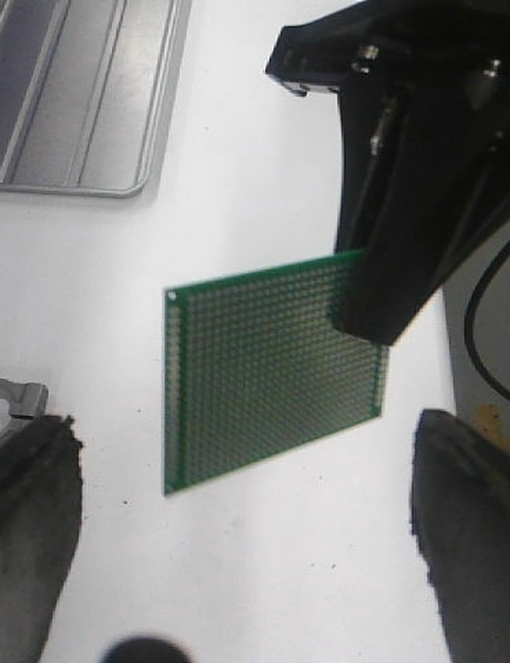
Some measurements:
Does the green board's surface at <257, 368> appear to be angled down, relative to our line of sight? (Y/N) Y
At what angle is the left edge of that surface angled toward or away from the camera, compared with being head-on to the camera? Toward by 37 degrees.
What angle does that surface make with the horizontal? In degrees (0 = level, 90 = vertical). 57 degrees.
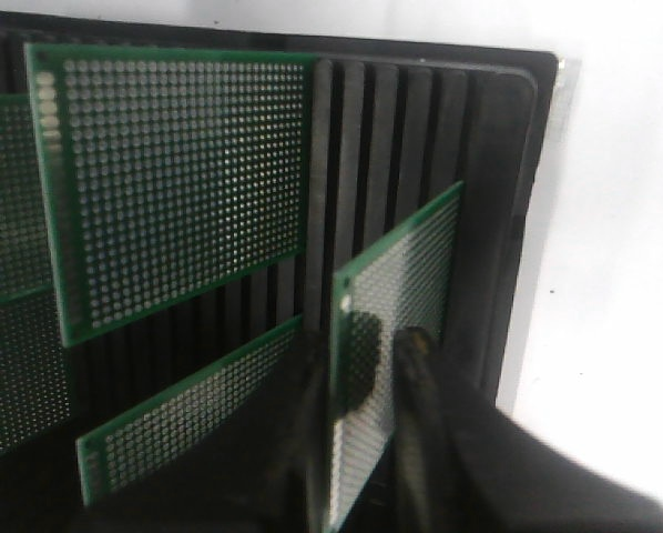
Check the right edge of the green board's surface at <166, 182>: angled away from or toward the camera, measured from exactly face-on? Away.
